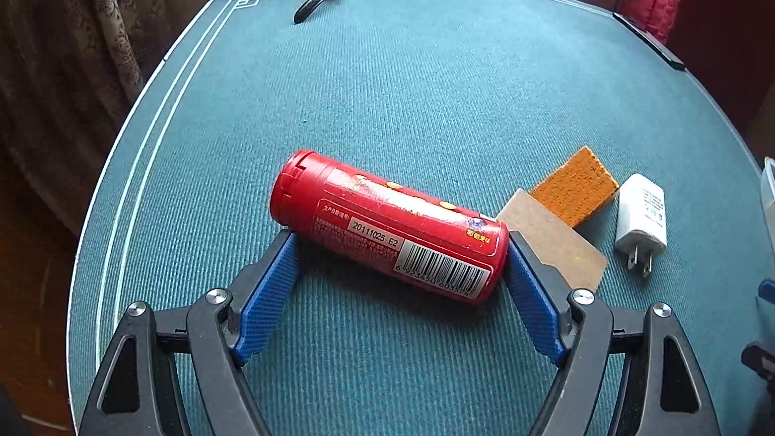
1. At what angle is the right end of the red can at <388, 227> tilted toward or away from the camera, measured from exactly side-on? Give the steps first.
Ends: right <502, 268>; left <277, 178>
Axis, left to right (right, down, forward): [0.92, 0.37, -0.11]
Result: toward by 6 degrees
